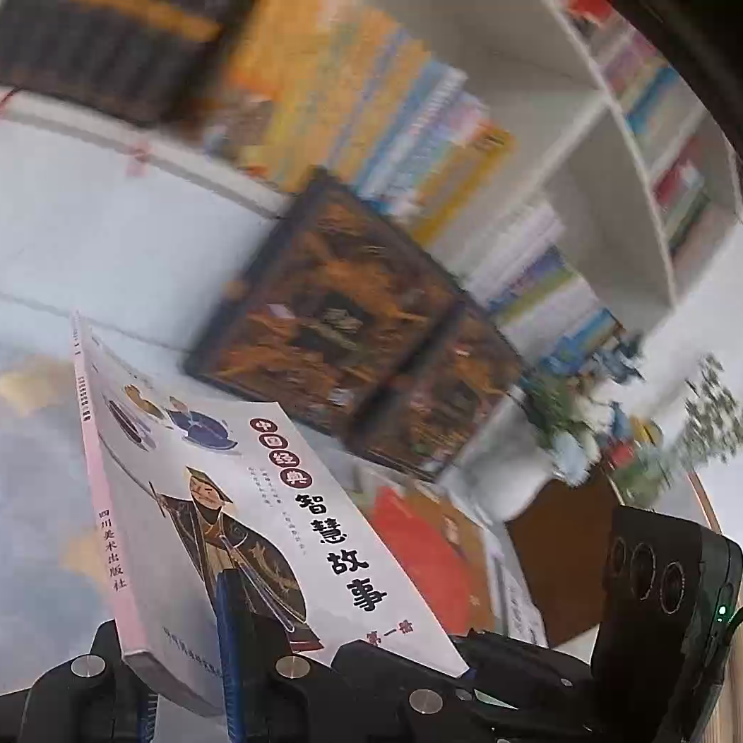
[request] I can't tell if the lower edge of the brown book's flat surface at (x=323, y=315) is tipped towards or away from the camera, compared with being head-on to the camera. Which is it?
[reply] away
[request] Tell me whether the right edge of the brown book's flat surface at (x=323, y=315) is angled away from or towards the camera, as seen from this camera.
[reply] away
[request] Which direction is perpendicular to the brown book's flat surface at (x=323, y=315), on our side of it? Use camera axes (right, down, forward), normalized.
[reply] (0.37, 0.60, -0.71)
